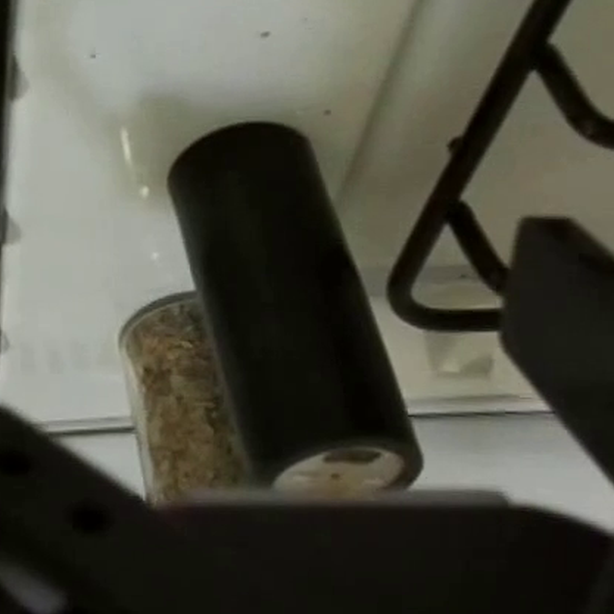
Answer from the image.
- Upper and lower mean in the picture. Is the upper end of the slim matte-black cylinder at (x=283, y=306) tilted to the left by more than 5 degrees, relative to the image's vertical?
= yes
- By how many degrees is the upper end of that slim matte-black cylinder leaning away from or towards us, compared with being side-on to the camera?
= away by 29 degrees
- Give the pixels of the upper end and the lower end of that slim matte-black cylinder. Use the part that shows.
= (x=227, y=127) and (x=344, y=498)
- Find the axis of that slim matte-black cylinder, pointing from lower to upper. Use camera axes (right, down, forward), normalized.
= [-0.26, -0.85, 0.46]
